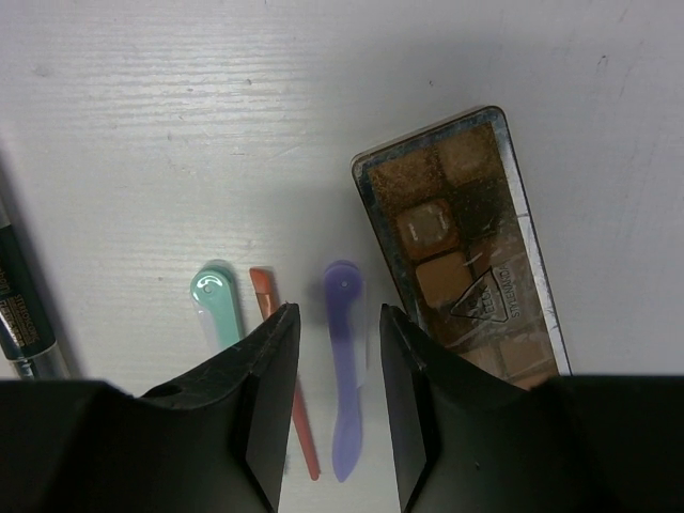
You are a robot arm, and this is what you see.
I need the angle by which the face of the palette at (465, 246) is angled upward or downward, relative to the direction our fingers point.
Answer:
up by 29 deg
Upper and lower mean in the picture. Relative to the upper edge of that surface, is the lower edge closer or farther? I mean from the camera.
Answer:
farther
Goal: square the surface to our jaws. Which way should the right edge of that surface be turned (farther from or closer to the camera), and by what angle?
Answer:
turn it closer to the camera by 1 deg
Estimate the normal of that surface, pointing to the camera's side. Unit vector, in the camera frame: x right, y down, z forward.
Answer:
(0.01, 0.35, -0.94)
